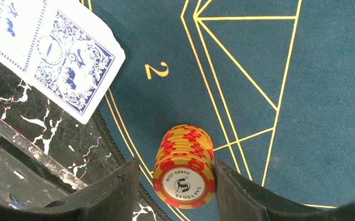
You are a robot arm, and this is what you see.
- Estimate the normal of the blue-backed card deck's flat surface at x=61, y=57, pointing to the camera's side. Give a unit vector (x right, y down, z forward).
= (-0.20, 0.35, -0.91)
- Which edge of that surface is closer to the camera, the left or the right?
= Right.
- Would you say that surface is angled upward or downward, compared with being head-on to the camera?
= Down.
